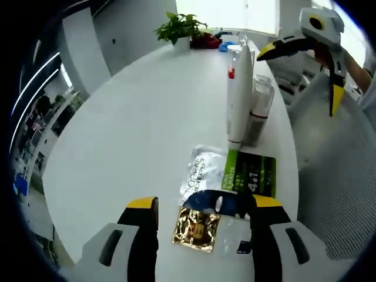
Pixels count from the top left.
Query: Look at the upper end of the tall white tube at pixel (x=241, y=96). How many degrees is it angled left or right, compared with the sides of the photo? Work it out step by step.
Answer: Ends: upper (x=244, y=44); lower (x=234, y=149)
Result: Right by 6°.
